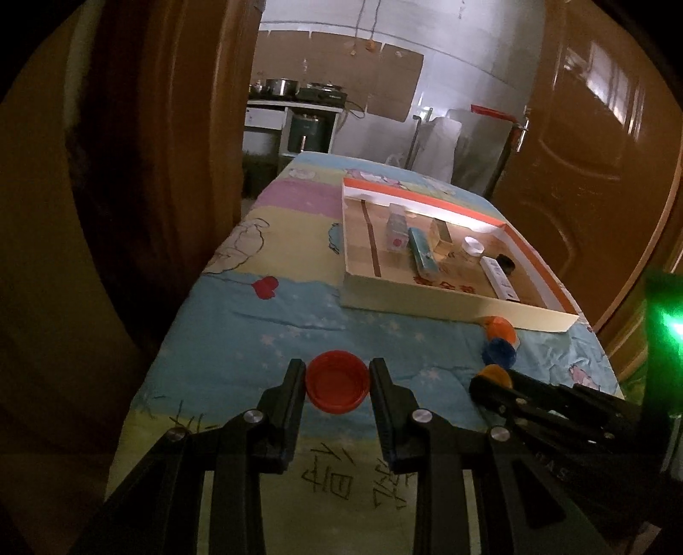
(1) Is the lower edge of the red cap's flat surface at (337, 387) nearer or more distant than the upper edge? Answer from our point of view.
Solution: nearer
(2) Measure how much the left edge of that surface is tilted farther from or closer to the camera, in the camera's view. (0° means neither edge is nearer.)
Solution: closer by 2 degrees
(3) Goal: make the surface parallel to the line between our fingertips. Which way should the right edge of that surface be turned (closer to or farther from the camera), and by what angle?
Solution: turn it closer to the camera by 1 degree
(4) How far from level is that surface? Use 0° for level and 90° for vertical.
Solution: 19 degrees
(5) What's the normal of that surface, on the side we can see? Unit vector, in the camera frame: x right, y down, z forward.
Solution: [0.04, -0.56, -0.82]
